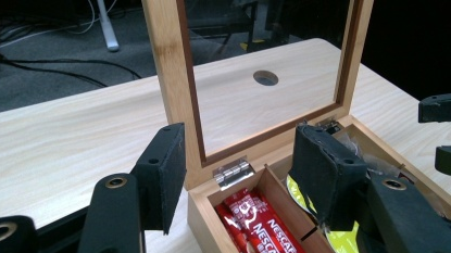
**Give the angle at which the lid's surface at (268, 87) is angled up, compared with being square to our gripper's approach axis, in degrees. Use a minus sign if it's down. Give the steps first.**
Normal (right, down, forward): x=0.55, y=0.31, z=-0.77
Fingers: x=-0.02, y=-0.29, z=0.96
Result: -5

